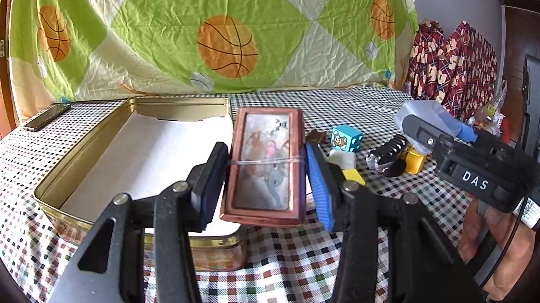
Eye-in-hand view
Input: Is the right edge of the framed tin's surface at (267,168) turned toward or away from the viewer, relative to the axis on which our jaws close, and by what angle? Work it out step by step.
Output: Normal (right, down, forward): (0.02, -0.43, -0.90)
Line between the fingertips: (1.00, 0.00, 0.04)
Result: toward by 1°
